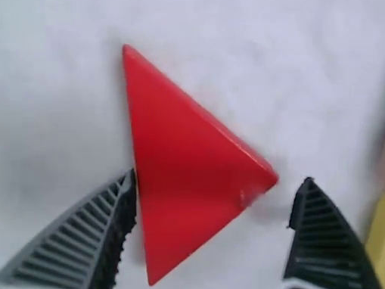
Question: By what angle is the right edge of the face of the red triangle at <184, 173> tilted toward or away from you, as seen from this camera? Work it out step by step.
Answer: Normal (right, down, forward): [0.00, 0.44, -0.90]
Result: 2 degrees toward me.

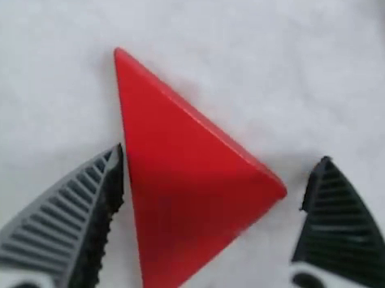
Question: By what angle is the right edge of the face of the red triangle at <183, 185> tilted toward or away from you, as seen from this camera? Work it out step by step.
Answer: Normal (right, down, forward): [-0.04, 0.41, -0.91]
Result: 5 degrees toward me.

